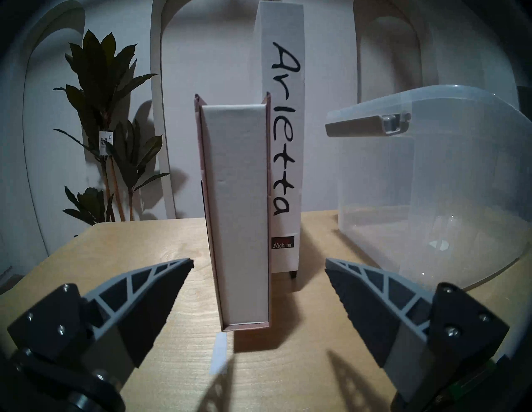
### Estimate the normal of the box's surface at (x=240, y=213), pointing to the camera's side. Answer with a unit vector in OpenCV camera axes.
[0.11, 0.30, -0.95]

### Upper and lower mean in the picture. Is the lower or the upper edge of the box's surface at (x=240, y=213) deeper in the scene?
Lower.

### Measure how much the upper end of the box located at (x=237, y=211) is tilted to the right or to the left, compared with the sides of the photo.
Left by 3°.

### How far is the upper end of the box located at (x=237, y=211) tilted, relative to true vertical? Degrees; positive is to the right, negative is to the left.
1

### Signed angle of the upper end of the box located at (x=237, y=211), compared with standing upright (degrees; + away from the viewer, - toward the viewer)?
0

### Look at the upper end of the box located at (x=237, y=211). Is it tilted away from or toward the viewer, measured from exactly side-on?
Toward.

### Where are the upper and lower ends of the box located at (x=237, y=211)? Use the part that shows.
(x=231, y=93) and (x=244, y=330)

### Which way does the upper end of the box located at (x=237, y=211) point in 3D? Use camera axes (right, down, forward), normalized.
[-0.01, -0.95, -0.30]

